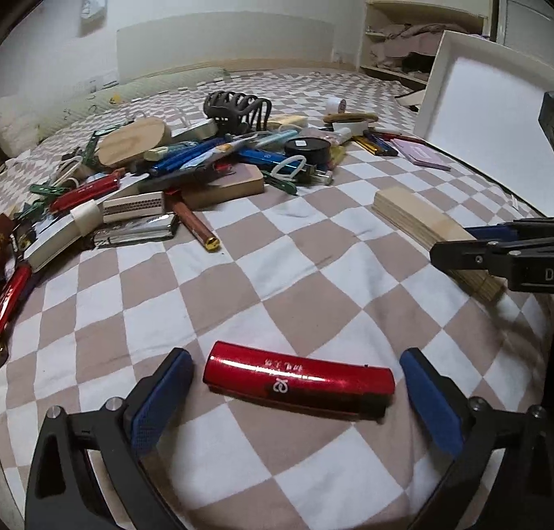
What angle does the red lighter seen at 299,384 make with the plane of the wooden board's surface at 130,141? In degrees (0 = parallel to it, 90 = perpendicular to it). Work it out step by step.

Ends: right 393,398; left 206,360
Axis, left to right (right, down, forward): [0.96, 0.16, -0.21]
Other normal: [0.02, 0.11, -0.99]
Result: 14 degrees

